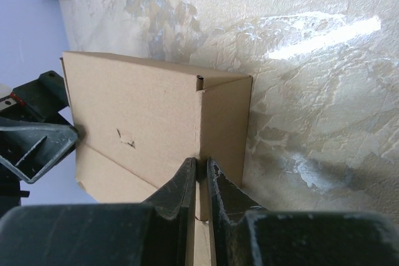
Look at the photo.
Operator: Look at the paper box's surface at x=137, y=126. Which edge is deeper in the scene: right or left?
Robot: the left edge
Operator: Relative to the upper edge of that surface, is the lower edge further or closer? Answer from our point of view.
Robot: further
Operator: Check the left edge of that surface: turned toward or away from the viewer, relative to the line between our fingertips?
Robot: away from the viewer
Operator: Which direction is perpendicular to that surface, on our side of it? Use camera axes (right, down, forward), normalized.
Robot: [-0.67, 0.24, -0.70]
